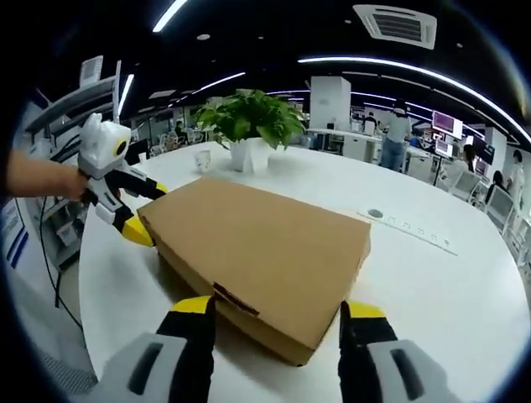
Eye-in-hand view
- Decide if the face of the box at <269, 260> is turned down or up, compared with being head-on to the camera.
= up
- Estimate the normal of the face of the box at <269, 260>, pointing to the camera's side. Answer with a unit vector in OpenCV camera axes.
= x=-0.05, y=-0.88, z=-0.47
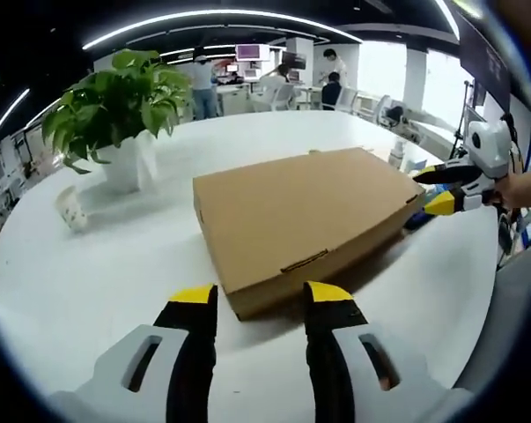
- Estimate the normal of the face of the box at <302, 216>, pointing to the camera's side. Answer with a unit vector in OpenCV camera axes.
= x=0.00, y=-0.75, z=-0.67
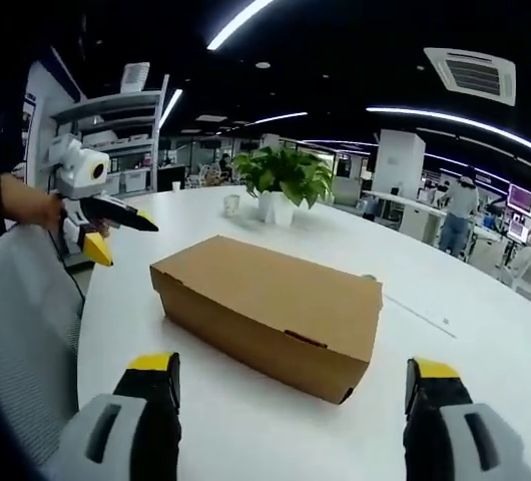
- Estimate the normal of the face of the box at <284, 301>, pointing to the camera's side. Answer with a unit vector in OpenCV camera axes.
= x=0.06, y=-0.93, z=-0.36
